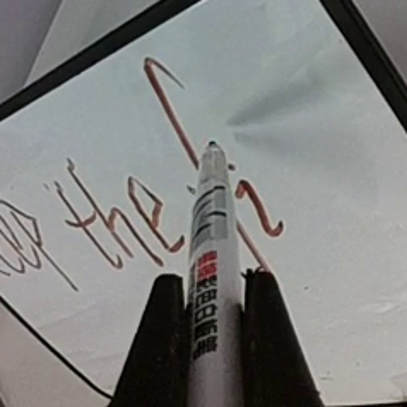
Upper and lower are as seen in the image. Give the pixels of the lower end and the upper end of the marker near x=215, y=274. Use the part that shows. x=216, y=406 and x=214, y=142
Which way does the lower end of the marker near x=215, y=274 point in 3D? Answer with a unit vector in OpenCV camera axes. (-0.02, 0.40, -0.92)
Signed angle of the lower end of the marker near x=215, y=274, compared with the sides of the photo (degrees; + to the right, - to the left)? 0
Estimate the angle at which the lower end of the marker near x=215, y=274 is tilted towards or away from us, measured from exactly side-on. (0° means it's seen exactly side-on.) 65° towards.
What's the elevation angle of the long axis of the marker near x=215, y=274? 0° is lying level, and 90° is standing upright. 32°.
